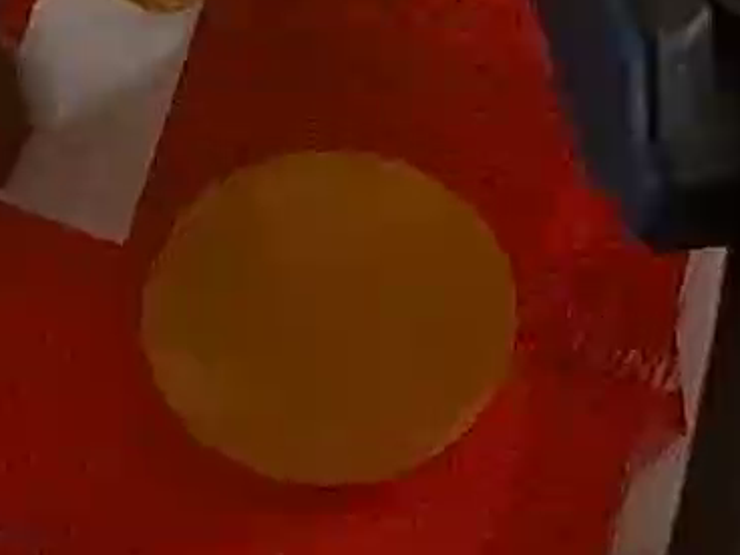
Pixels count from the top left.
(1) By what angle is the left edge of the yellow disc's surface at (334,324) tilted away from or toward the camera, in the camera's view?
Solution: away by 4 degrees
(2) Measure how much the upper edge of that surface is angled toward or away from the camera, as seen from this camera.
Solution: toward by 7 degrees
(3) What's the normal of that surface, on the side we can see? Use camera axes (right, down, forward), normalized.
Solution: [-0.05, 0.08, -1.00]
